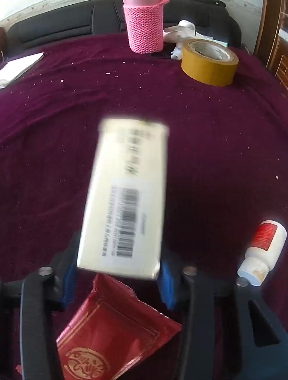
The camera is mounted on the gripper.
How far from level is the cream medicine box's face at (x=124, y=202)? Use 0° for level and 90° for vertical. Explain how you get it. Normal (right, down, forward): (0.11, -0.38, -0.92)
Up: (0.01, -0.41, -0.91)
Result: 6 degrees
